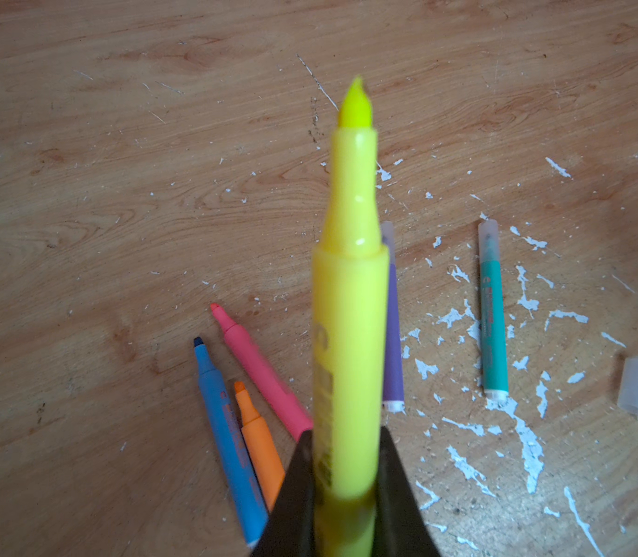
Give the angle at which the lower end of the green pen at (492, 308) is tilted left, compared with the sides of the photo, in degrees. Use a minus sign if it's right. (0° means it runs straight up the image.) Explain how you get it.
Ends: lower (496, 401); upper (487, 220)
Result: -3
